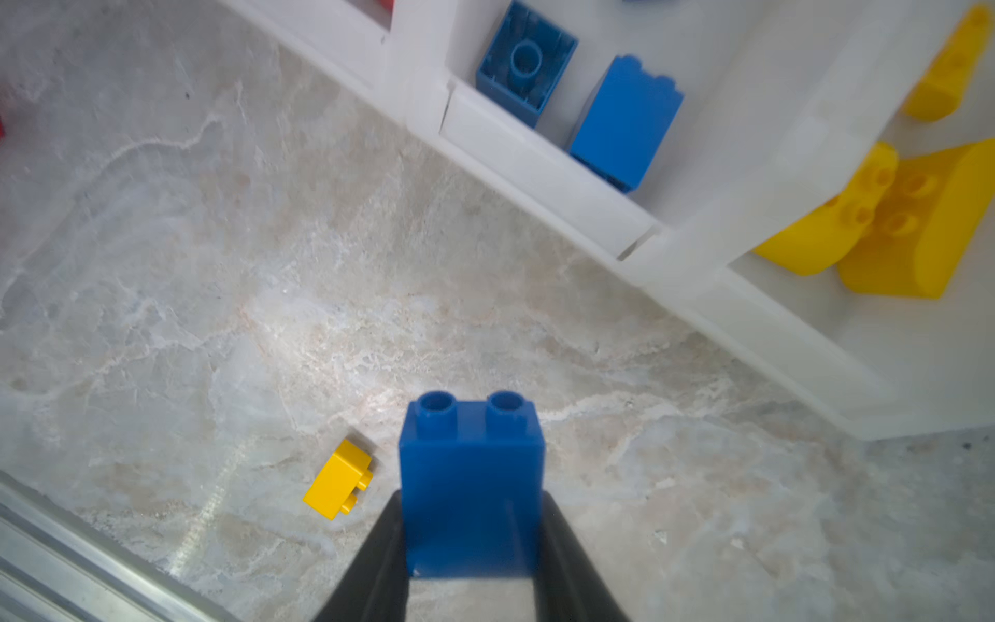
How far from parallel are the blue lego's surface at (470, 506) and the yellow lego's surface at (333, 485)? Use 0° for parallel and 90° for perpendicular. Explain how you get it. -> Normal (right, down, forward): (0.08, 0.28, -0.96)
Other normal: (0.06, 0.10, -0.99)
Result: 11 degrees
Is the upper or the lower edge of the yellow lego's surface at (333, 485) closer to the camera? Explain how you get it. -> Normal (right, down, forward): (0.06, 0.10, -0.99)
Result: upper
